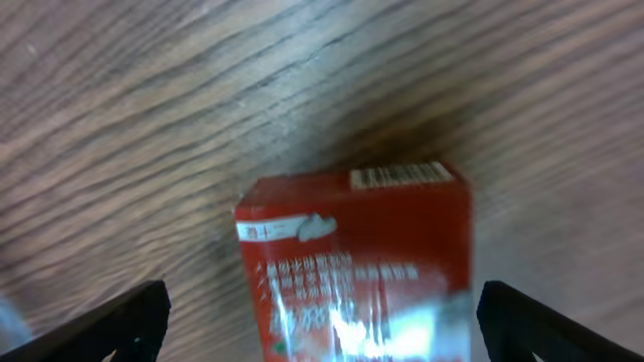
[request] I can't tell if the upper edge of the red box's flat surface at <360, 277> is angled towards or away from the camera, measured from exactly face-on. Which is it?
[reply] Towards
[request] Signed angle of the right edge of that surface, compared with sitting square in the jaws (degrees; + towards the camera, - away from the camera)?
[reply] 4
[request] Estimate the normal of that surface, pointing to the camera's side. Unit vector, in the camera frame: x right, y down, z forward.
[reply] [-0.07, 0.23, -0.97]
